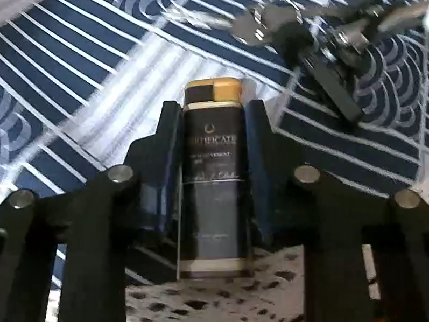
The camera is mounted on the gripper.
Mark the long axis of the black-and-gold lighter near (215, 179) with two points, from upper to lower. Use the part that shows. (214, 77) and (215, 278)
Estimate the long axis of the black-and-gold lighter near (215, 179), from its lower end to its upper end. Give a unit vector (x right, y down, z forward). x=0.00, y=-0.93, z=0.37
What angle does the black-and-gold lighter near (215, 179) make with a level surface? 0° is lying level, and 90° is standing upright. 1°.
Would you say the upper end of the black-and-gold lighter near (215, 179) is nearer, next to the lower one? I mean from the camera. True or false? False.
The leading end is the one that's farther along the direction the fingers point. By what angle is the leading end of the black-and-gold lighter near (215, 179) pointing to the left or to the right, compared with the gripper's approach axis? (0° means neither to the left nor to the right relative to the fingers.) 0°.
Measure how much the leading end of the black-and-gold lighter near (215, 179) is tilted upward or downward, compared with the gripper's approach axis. Upward by 30°.
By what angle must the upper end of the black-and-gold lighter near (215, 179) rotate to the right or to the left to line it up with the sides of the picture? 0°.
